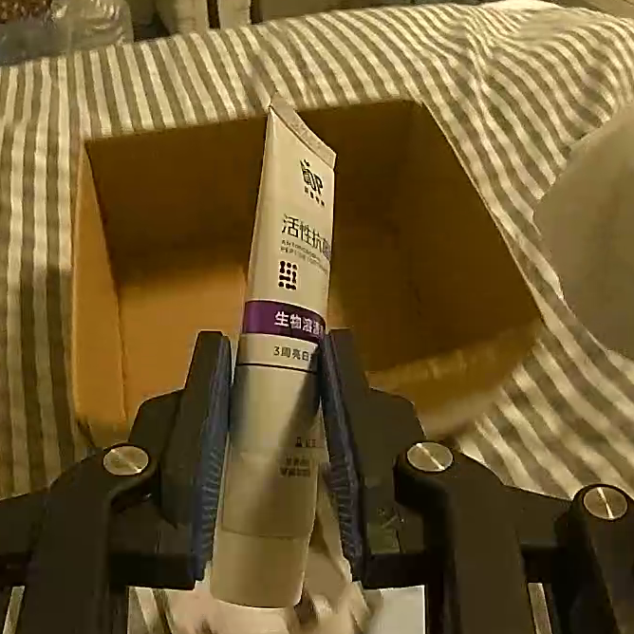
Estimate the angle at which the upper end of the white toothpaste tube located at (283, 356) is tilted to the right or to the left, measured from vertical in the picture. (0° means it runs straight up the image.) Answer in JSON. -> {"direction": "right", "degrees": 6}
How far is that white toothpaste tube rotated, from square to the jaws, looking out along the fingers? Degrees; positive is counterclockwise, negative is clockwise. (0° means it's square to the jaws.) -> -8
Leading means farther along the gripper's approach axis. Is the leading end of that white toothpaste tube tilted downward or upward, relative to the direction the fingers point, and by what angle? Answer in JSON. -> {"direction": "up", "degrees": 48}
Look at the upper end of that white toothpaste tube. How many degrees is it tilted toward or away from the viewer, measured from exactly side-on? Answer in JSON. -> {"direction": "away", "degrees": 14}
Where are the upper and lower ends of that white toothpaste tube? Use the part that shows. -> (307, 102) and (255, 606)
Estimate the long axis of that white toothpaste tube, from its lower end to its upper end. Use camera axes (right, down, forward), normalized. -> (0.08, -0.96, 0.27)
